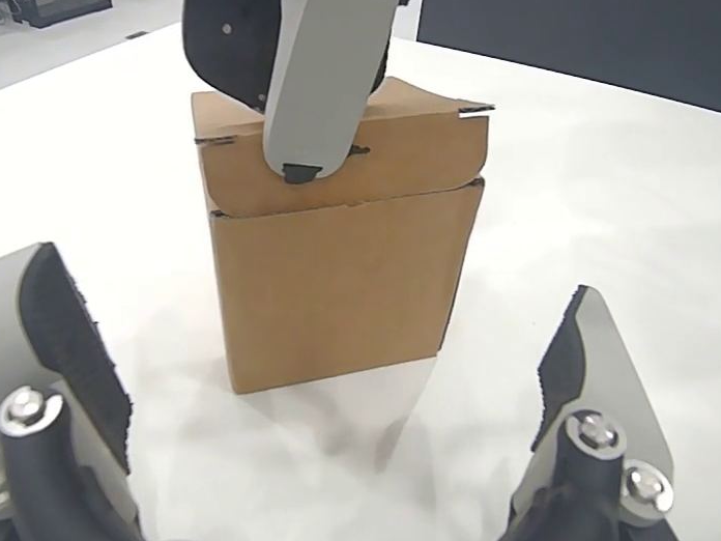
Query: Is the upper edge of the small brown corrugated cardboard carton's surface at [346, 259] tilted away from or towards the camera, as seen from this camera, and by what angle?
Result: 38° towards
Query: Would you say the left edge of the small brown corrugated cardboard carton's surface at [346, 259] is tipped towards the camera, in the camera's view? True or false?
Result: true
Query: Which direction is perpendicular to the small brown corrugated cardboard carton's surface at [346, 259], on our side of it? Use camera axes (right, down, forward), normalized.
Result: x=0.28, y=0.61, z=-0.74
